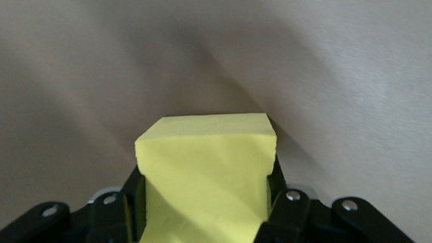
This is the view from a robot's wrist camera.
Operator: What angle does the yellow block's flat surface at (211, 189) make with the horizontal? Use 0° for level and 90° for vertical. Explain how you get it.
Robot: Normal (right, down, forward): (-0.07, 0.24, -0.97)
Up: (-0.20, 0.26, -0.94)
Result: 7 degrees.
